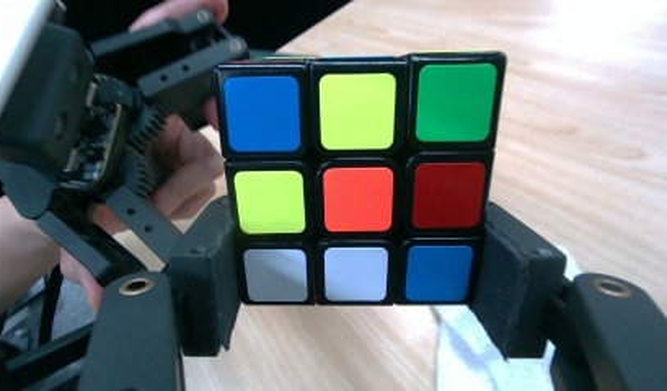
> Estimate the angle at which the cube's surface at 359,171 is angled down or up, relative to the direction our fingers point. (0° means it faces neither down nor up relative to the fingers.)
2° down
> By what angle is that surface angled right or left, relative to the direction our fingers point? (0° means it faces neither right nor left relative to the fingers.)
3° left
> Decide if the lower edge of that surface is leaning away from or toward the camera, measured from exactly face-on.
away from the camera
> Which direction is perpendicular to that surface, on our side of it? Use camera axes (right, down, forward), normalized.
(-0.01, 0.34, -0.94)
